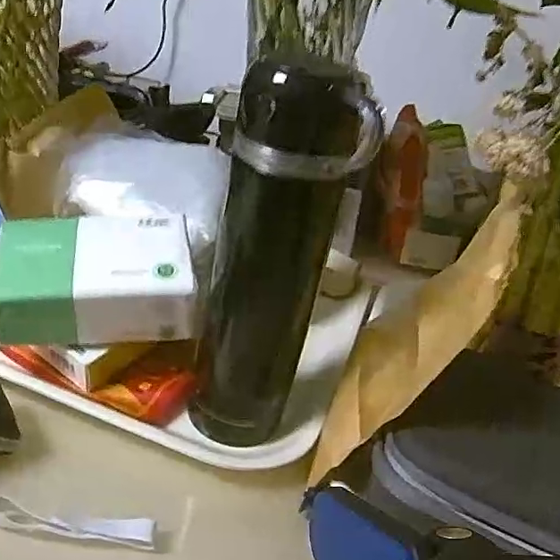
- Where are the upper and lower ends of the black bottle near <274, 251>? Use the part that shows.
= <321, 58> and <217, 441>
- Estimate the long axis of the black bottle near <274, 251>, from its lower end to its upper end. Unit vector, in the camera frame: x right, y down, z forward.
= [0.24, -0.82, -0.52]
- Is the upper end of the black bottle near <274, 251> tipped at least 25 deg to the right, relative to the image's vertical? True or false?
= false
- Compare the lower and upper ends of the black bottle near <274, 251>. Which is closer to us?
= the upper end
